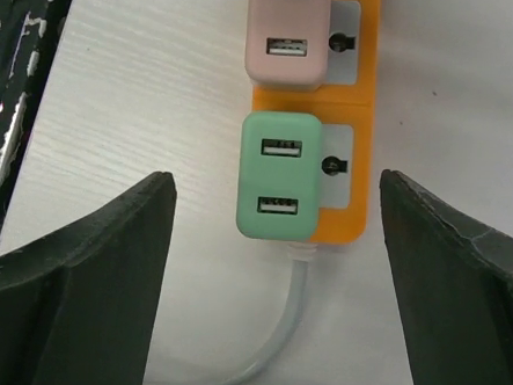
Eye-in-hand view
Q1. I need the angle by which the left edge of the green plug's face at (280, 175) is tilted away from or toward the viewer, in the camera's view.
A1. Away from the viewer by 6 degrees.

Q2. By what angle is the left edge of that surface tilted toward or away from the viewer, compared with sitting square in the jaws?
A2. Away from the viewer by 6 degrees.

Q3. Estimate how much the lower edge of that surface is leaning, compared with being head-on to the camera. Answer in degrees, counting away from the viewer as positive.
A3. 7

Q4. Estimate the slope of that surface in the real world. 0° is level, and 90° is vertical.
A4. 7 degrees.

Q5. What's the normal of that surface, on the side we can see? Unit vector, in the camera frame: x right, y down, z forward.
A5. x=-0.16, y=0.16, z=-0.97

